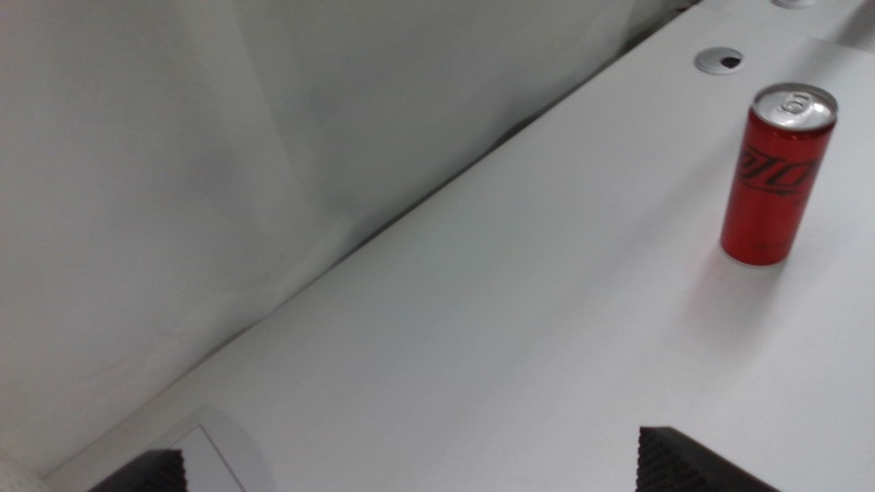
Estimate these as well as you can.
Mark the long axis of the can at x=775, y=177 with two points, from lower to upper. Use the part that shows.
x=751, y=265 and x=799, y=83
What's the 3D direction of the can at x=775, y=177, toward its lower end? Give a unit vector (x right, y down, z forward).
x=0.13, y=0.75, z=0.64
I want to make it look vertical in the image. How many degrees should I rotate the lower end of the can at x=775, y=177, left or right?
Turn it 15° right
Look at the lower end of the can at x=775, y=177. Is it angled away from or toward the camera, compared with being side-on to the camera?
Away from the camera
